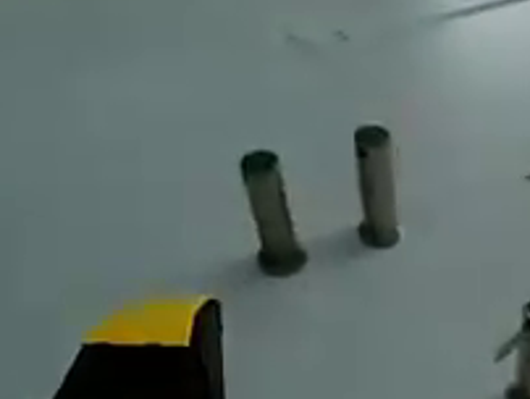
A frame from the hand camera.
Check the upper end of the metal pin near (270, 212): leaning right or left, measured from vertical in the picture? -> Left.
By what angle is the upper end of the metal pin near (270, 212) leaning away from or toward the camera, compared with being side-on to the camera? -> Toward by 37 degrees.
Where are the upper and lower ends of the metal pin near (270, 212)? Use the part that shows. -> (257, 150) and (287, 274)
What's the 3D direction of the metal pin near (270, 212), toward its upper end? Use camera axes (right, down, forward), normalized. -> x=-0.18, y=-0.79, z=-0.58
